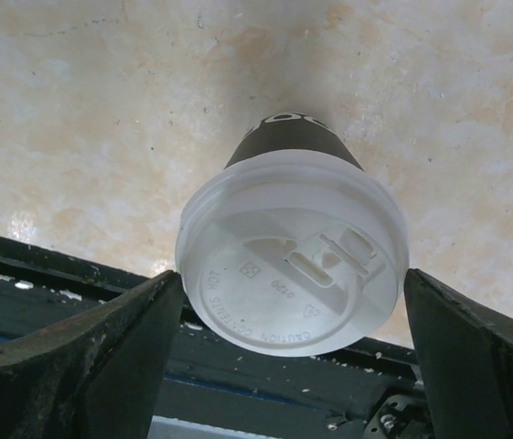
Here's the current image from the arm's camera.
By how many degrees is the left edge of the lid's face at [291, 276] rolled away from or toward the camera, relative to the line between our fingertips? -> away by 4 degrees
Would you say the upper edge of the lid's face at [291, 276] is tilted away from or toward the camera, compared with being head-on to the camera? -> toward
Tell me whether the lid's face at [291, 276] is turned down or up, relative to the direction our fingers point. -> up
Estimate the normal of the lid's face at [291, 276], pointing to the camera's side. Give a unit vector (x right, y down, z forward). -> (-0.15, 0.56, -0.82)
